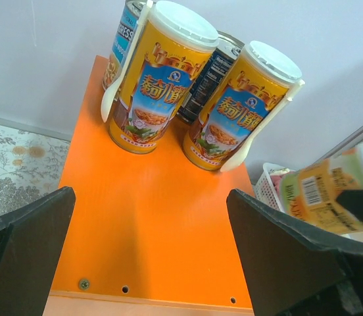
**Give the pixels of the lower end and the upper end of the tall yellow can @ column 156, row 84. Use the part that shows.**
column 125, row 149 and column 191, row 10

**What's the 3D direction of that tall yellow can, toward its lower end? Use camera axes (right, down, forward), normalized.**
x=-0.46, y=0.63, z=0.62

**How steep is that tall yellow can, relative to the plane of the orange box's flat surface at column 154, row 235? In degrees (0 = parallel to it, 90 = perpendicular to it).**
90°

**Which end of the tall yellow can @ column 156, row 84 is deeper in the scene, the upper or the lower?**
lower

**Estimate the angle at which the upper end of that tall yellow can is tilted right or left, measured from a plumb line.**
0°

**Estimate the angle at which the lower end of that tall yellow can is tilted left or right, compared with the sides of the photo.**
25° left

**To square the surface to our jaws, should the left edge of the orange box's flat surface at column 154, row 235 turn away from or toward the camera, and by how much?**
turn it 22° away from the camera

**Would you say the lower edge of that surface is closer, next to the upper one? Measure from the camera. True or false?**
true

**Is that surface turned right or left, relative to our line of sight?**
right

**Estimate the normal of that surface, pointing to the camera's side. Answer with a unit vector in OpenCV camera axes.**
x=0.46, y=-0.63, z=-0.63

